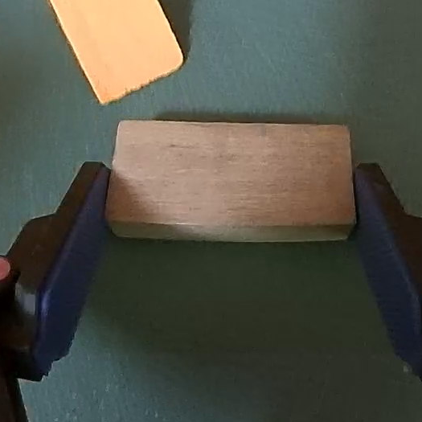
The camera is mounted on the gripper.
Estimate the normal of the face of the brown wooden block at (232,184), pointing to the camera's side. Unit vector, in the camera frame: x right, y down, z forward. (-0.04, -0.30, -0.95)
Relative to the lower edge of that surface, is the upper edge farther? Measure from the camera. yep
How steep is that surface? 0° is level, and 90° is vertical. 3°
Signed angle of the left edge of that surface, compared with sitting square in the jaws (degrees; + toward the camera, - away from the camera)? -1
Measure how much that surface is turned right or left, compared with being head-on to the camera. 0°
